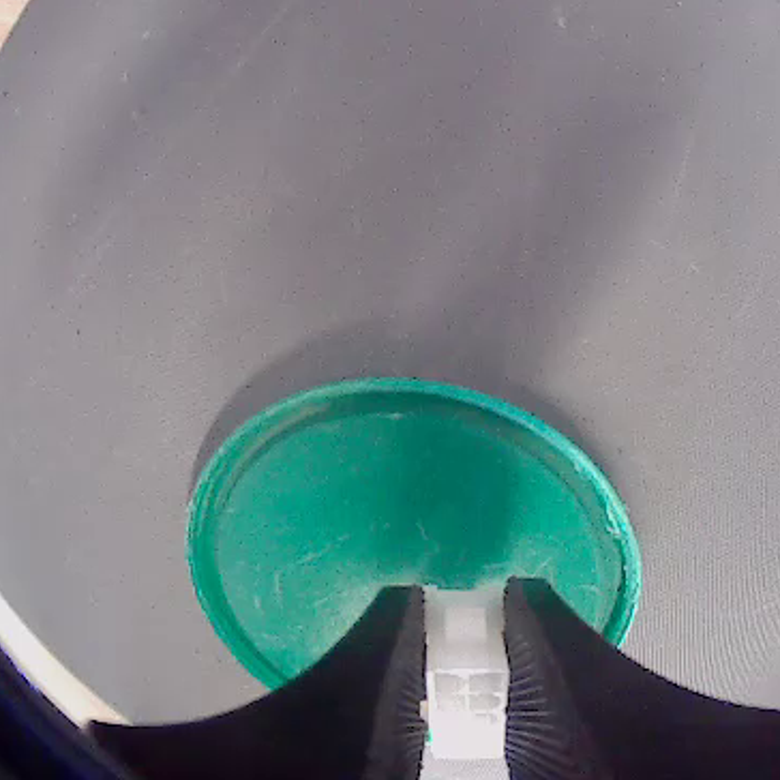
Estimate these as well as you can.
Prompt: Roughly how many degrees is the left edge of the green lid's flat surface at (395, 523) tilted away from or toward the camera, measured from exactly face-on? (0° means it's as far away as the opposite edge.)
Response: 4° away from the camera

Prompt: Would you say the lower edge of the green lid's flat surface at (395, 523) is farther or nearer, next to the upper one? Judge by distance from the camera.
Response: Farther

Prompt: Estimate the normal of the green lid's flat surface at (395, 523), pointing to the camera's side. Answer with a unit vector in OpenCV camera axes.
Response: [-0.08, 0.12, -0.99]

